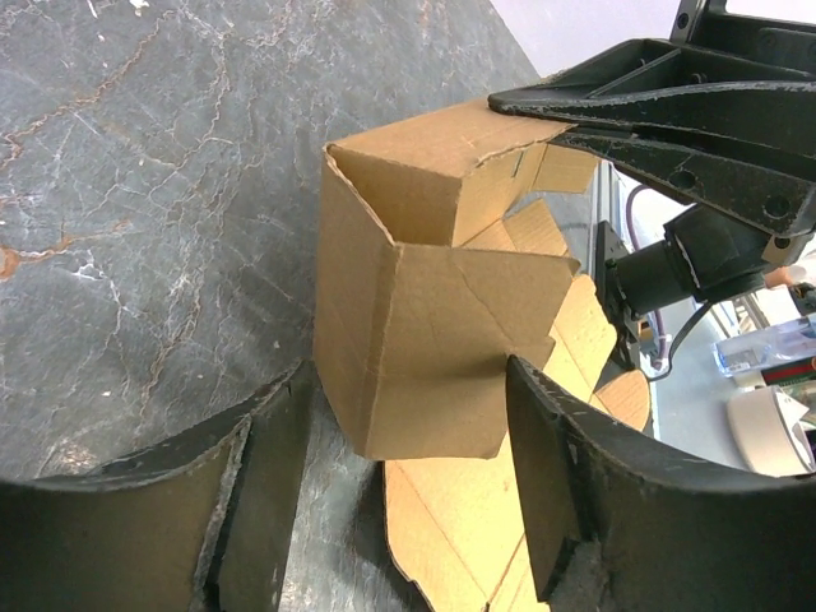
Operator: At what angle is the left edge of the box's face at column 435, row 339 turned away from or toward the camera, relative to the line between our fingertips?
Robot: Toward by 11 degrees.
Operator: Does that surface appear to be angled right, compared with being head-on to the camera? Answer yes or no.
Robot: Yes.
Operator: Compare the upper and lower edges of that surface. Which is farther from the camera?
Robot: Lower.
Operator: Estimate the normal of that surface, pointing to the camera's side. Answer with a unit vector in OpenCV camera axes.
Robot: [0.19, 0.58, -0.79]
